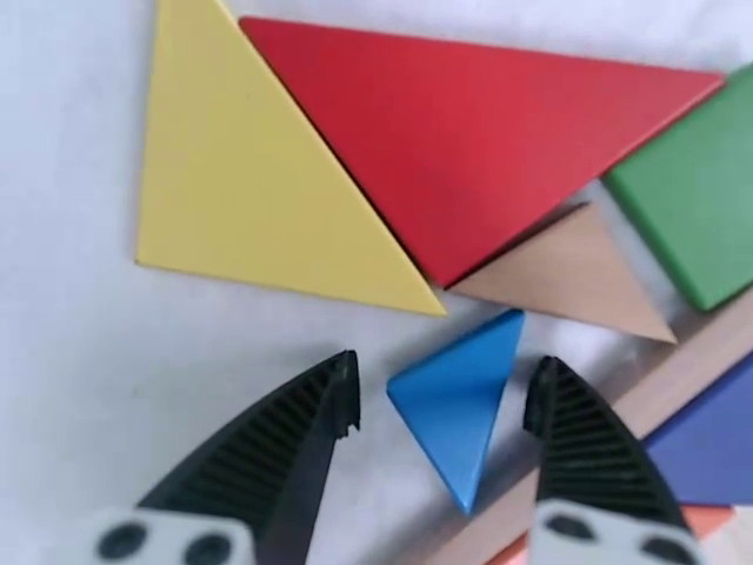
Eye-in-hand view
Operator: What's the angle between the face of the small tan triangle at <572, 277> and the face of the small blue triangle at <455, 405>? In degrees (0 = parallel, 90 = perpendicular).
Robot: 5 degrees.
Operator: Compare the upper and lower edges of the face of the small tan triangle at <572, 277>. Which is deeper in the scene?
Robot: Lower.
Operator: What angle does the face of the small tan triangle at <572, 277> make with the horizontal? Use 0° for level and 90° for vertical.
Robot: 1 degree.
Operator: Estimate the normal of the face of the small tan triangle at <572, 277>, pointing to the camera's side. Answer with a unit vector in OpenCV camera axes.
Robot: (-0.10, 0.24, -0.97)
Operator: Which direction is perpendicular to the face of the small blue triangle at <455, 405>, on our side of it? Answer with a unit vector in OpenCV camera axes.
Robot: (-0.09, 0.16, -0.98)
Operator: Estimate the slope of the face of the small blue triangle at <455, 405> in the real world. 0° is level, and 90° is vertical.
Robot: 4 degrees.
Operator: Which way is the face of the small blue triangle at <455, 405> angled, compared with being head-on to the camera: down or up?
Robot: Down.
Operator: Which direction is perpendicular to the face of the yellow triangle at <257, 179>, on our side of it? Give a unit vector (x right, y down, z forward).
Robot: (-0.09, 0.22, -0.97)
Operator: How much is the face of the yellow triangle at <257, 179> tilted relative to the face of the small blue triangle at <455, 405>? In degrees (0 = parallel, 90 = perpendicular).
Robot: 3 degrees.
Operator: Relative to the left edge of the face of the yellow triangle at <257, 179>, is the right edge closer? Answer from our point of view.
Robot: Yes.
